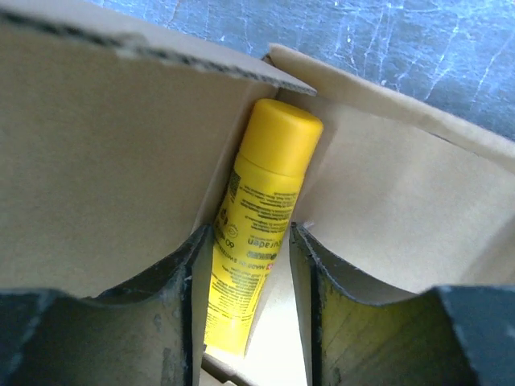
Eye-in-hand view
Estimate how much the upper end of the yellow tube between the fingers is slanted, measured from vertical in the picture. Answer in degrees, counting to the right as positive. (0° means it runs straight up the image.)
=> 16
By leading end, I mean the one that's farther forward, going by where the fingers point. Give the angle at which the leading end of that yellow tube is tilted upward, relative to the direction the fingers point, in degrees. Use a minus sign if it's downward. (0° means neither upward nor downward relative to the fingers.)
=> 62
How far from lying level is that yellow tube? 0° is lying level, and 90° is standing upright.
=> 1 degree
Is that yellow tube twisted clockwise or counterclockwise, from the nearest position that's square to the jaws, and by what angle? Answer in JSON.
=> {"direction": "CW", "degrees": 17}
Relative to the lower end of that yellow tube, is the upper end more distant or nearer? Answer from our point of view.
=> nearer
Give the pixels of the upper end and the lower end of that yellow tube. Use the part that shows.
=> (288, 104) and (217, 349)
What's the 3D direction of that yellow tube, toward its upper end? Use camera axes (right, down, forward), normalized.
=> (0.25, -0.90, -0.36)
